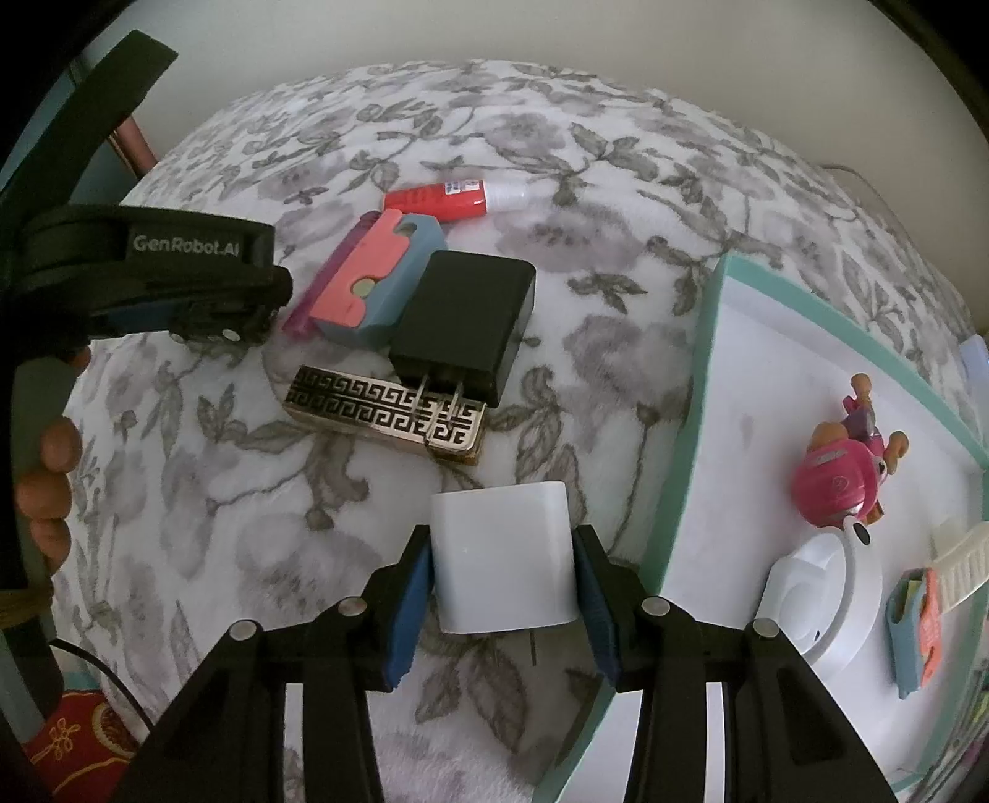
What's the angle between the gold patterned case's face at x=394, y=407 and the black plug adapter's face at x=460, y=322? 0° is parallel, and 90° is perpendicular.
1°

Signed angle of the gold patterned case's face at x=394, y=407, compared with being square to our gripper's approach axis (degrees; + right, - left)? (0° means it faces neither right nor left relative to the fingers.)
-3

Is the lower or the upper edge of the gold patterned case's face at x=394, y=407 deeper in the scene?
The upper edge

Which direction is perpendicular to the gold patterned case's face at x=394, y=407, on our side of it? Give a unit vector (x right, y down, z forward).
x=-0.06, y=-0.39, z=-0.92

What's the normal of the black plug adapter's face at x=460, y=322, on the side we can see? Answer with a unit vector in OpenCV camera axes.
x=-0.04, y=-0.38, z=-0.93

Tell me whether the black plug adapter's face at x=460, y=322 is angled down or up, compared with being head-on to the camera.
Up

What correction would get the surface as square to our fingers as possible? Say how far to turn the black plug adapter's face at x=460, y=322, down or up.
Turn it down by 32°

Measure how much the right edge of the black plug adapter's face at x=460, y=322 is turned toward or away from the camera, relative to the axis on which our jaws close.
Toward the camera by 2°

